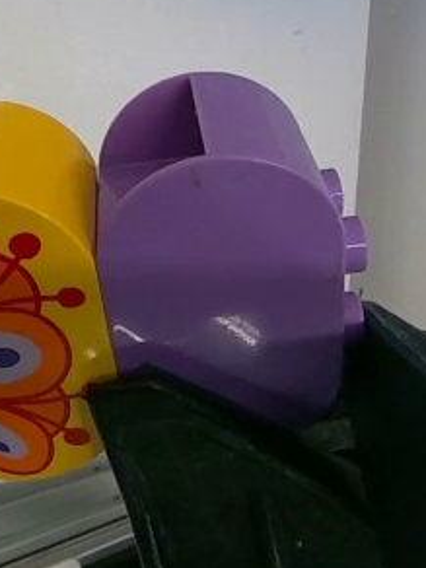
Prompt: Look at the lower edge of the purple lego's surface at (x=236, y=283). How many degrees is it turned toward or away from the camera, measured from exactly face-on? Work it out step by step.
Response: Normal (right, down, forward): (0.07, 0.60, -0.80)
Result: 37° away from the camera

